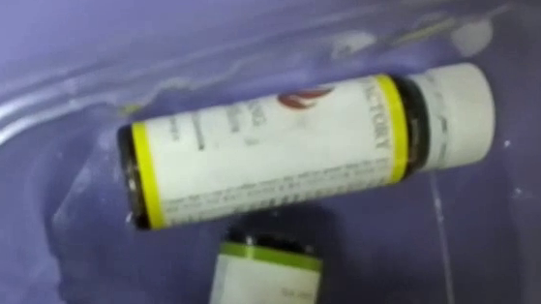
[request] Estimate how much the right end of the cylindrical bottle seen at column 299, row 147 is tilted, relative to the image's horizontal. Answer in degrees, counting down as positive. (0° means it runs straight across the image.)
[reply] -12
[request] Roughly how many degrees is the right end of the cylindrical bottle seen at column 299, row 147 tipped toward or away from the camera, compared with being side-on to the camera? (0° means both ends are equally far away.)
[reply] away by 14 degrees
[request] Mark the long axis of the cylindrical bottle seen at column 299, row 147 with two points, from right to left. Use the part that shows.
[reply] column 494, row 105 and column 125, row 185
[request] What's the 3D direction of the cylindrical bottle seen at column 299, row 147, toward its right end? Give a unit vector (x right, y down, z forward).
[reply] x=0.96, y=-0.19, z=0.18
